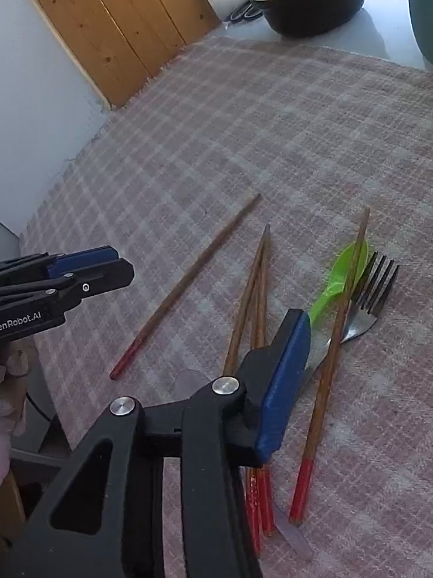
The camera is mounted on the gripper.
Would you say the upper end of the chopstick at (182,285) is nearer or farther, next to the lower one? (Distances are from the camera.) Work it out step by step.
Ends: upper (259,194); lower (112,380)
Axis, lower to upper (right, down, forward): x=0.64, y=-0.76, z=-0.11
Result: nearer
